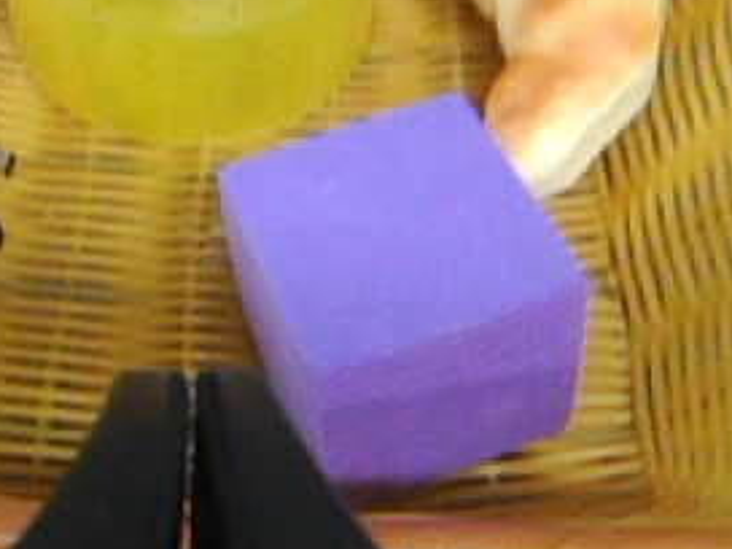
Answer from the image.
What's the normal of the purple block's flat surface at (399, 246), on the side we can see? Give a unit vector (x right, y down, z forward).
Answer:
[-0.02, -0.60, -0.80]
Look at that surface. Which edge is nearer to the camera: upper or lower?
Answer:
lower
